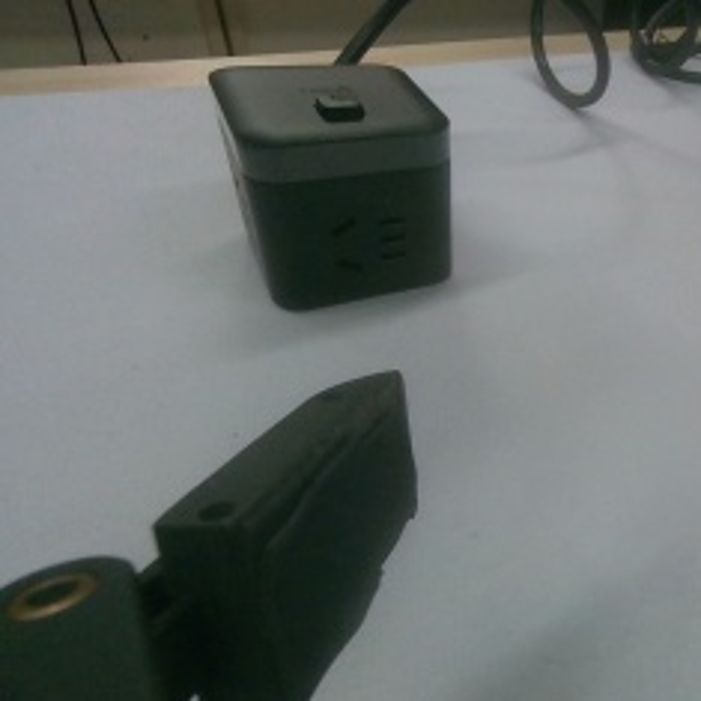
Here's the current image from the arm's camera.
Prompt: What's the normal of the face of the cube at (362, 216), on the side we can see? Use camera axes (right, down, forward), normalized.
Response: [0.24, 0.61, -0.76]

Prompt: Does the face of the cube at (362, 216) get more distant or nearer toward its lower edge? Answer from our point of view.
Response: More distant

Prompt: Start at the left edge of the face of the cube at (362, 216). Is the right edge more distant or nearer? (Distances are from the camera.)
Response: More distant

